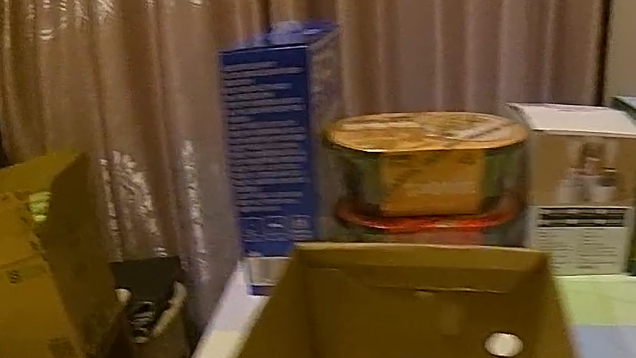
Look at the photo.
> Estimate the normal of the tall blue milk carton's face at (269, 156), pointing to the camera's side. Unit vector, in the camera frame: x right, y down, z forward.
x=-0.16, y=0.34, z=-0.92
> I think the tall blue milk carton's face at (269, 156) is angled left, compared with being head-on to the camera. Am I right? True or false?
true
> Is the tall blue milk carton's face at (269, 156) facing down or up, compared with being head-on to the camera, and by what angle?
down by 19 degrees
